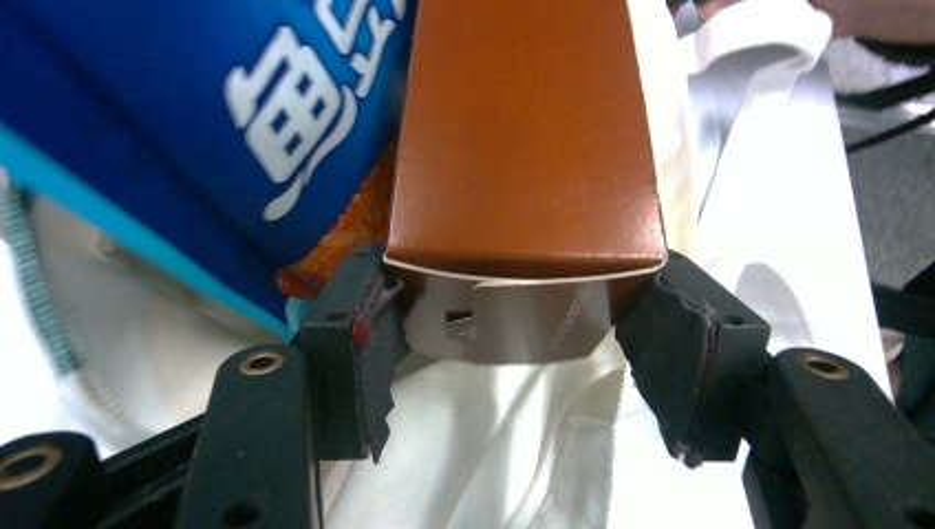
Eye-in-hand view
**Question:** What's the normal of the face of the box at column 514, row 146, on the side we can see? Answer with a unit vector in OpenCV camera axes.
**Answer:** [0.02, -0.38, -0.93]

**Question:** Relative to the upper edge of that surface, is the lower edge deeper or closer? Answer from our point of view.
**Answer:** closer

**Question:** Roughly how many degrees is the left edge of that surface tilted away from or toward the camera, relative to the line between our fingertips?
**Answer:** 1 degree toward the camera

